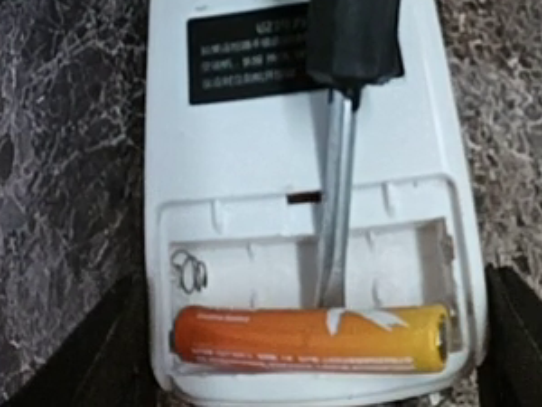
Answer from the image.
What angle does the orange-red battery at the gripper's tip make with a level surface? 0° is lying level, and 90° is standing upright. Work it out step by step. Ends: left (172,334); right (447,340)
Axis, right to left (right, down, forward): [-0.97, 0.01, 0.23]
Up: [-0.24, -0.07, -0.97]
Result: 1°
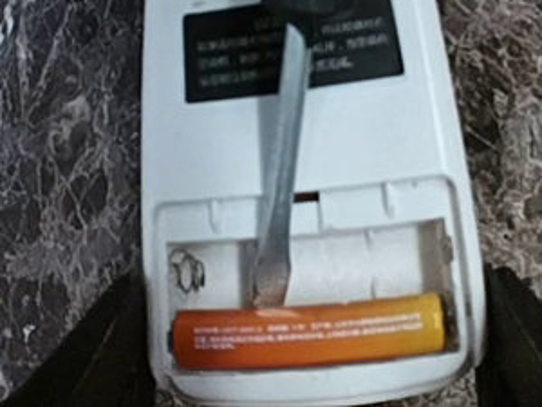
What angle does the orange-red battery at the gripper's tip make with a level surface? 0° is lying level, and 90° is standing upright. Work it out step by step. Ends: left (172,341); right (445,322)
Axis, right to left (right, down, forward): [-0.99, 0.08, 0.12]
Up: [-0.29, -0.10, -0.95]
Result: 9°
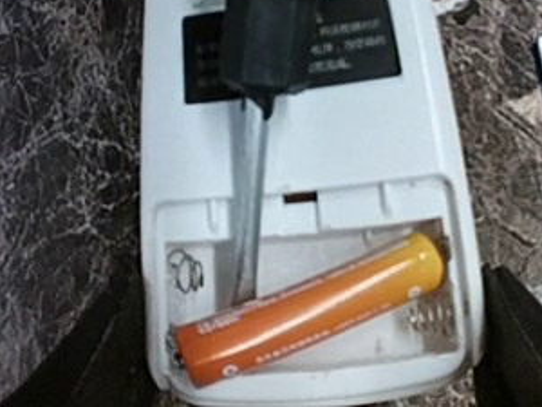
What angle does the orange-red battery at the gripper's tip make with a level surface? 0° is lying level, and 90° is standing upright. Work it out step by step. Ends: right (439,250); left (182,364)
Axis, left to right (right, down, forward): [0.91, -0.40, 0.01]
Up: [-0.21, -0.15, -0.97]
Result: 9°
